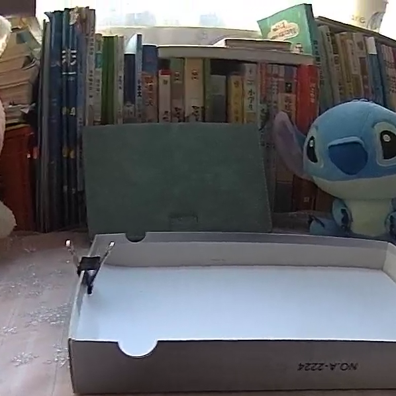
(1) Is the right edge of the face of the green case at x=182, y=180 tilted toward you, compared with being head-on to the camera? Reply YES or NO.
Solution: NO
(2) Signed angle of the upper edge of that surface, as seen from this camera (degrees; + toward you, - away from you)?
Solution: -21
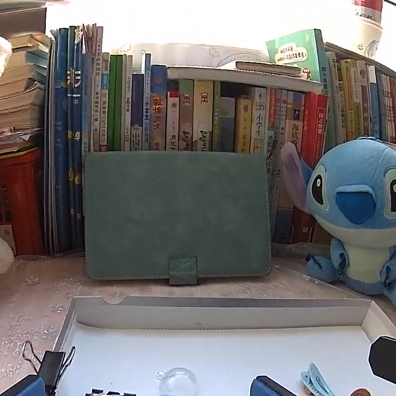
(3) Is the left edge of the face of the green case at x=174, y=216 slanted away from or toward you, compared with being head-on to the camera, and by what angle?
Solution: toward by 7 degrees
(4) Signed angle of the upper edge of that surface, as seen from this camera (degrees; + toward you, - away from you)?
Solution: -9
